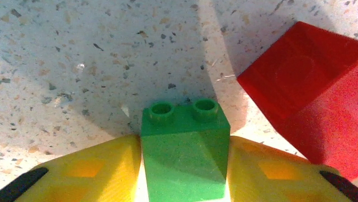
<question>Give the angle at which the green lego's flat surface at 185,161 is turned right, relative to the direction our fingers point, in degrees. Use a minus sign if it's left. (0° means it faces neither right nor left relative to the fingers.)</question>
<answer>7</answer>
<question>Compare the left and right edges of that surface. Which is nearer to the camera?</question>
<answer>left</answer>
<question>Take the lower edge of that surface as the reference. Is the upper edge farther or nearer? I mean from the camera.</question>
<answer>nearer</answer>
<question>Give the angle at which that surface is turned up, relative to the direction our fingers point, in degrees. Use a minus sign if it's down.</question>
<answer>4</answer>
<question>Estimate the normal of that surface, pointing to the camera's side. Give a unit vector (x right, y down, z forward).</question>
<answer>x=0.10, y=0.52, z=-0.85</answer>
